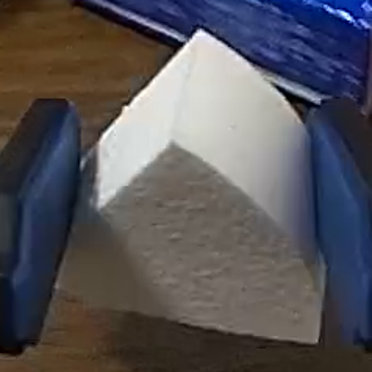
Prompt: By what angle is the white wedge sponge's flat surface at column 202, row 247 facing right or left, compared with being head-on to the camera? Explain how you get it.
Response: Normal (right, down, forward): (-0.09, 0.66, -0.75)
Result: 6° left

